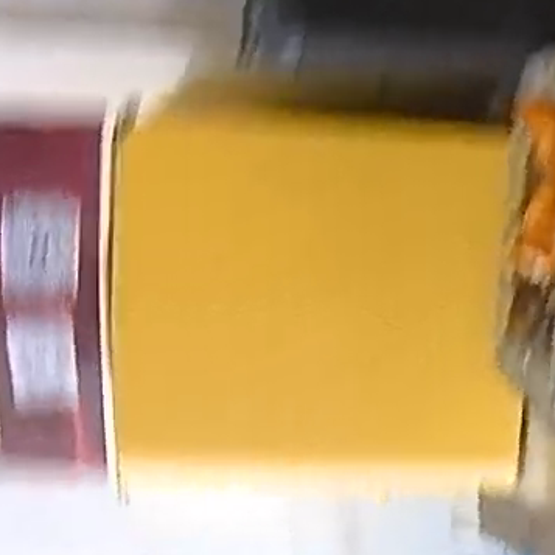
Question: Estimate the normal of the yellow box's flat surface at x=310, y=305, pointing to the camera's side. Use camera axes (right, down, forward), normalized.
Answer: (-0.04, 0.23, -0.97)

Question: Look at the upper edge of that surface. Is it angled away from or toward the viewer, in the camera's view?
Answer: Toward

